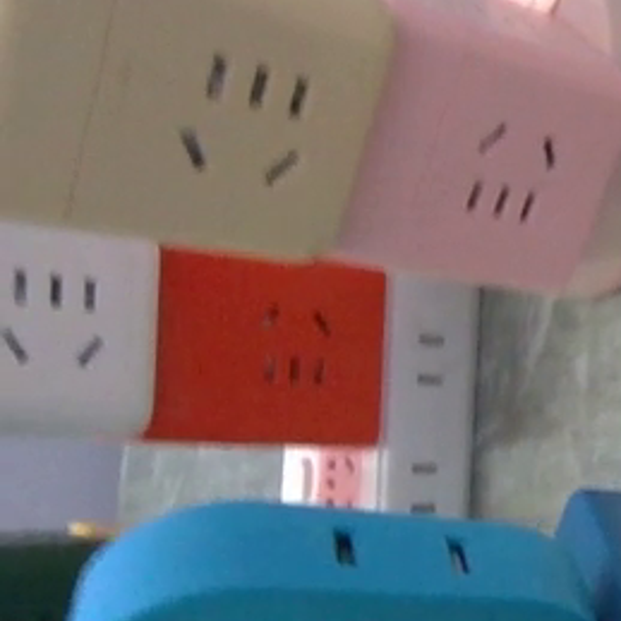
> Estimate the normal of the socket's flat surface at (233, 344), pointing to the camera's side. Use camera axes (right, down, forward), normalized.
[0.45, 0.00, -0.89]
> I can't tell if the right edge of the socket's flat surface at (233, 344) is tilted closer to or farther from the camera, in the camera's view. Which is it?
Farther
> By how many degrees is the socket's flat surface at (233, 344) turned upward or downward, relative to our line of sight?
Down by 2 degrees
